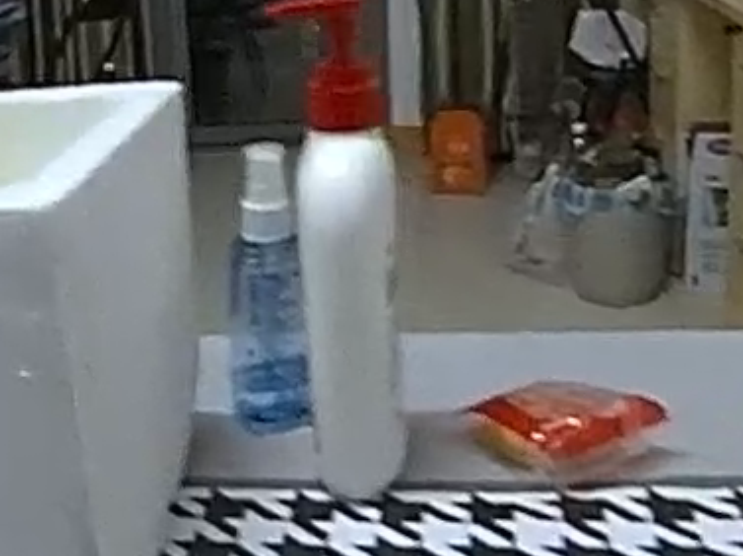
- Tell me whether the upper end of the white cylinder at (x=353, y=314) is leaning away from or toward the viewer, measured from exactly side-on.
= toward
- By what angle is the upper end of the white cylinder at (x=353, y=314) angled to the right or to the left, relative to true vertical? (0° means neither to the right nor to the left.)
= right by 1°
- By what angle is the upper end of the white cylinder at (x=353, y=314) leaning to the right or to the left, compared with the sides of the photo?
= left by 2°
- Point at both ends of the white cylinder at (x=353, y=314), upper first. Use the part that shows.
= (x=347, y=130) and (x=360, y=497)
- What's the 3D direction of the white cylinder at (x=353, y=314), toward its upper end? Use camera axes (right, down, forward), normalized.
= [-0.03, -0.96, -0.29]
